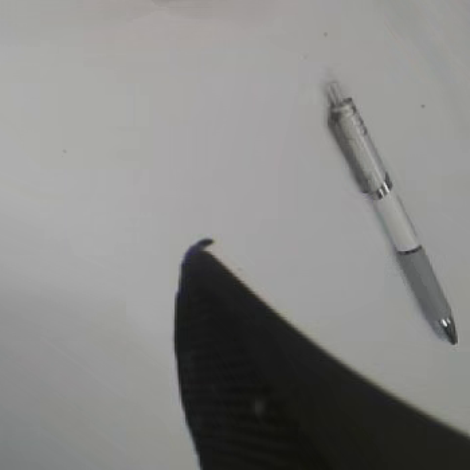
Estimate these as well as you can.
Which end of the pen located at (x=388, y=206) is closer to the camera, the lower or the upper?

upper

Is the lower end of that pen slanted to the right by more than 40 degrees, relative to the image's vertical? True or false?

false

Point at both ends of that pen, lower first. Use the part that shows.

(x=453, y=344) and (x=328, y=84)

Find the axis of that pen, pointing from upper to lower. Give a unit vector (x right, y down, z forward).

(0.40, 0.86, 0.32)

